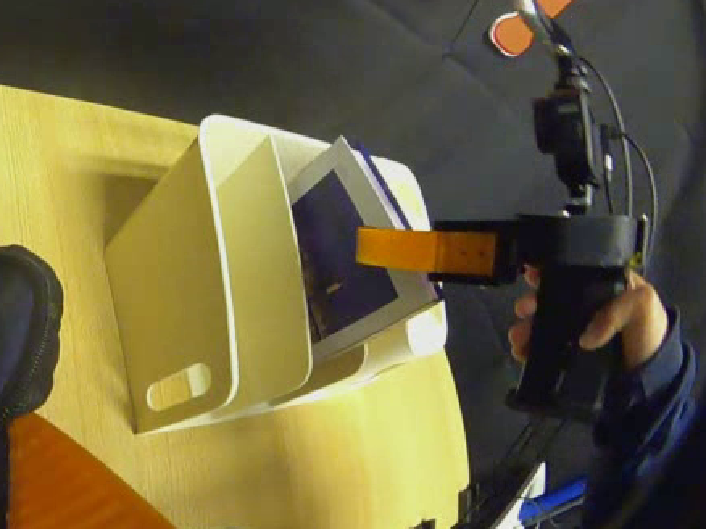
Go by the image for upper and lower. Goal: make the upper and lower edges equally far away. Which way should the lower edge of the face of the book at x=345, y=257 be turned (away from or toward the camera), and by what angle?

turn it 4° away from the camera

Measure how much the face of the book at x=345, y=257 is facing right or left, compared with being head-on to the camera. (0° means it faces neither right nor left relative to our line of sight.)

36° left

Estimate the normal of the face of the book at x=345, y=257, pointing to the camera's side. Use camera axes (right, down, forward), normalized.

x=-0.57, y=-0.05, z=-0.82

